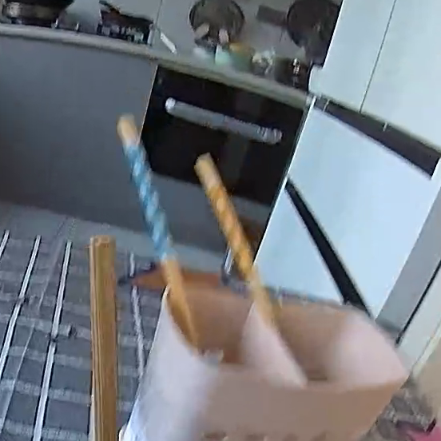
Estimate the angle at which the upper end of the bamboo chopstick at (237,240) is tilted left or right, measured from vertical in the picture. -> 23 deg left
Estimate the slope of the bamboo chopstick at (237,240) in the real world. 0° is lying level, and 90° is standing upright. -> 47 deg
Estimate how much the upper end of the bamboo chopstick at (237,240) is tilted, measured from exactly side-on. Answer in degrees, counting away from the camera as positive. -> -6
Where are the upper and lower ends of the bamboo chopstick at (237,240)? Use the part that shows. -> (199,156) and (271,327)
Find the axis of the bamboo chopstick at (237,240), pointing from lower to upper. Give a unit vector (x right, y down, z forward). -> (-0.39, -0.92, -0.05)
